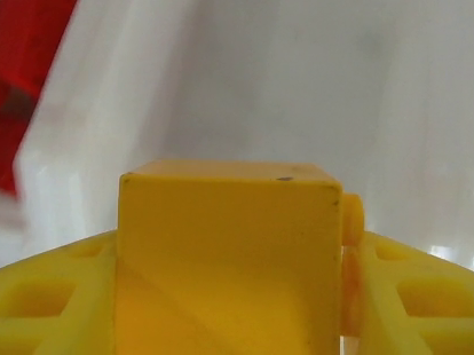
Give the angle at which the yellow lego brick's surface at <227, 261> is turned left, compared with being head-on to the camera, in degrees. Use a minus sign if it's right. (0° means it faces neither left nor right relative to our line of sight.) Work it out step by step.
Normal (right, down, forward): x=-0.05, y=0.17, z=-0.98
Result: 4
